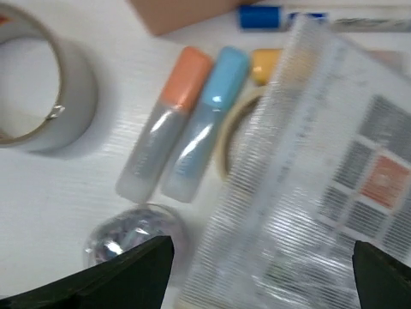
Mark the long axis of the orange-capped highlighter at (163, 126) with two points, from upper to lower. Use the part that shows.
(200, 50) and (128, 199)
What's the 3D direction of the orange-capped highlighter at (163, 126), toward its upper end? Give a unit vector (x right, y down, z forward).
(0.46, -0.88, -0.11)
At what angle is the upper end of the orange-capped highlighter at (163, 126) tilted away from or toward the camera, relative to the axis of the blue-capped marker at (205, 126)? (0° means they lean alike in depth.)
1 degree toward.
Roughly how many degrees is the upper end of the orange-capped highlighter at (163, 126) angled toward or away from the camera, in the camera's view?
5 degrees toward.
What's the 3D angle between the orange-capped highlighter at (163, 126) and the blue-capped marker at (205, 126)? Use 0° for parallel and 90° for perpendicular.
3 degrees.
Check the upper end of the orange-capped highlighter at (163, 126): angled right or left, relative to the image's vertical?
Right.
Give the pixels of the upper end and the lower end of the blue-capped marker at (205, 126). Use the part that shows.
(239, 49) and (173, 198)
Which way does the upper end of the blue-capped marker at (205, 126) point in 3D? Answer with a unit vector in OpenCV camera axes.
(0.41, -0.91, -0.10)
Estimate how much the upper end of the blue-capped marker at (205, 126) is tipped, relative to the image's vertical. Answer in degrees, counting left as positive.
-24
